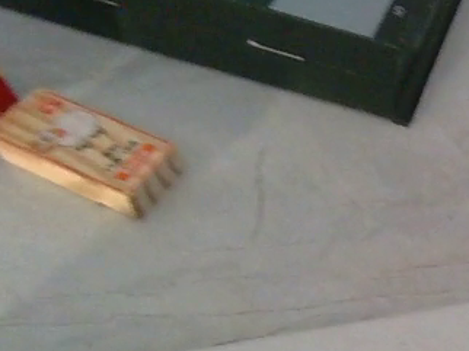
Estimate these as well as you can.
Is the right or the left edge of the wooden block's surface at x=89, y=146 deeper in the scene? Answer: the left edge
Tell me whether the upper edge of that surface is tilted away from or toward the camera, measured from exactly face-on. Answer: away from the camera
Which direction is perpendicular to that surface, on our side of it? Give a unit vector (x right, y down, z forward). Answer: (-0.17, -0.61, -0.78)
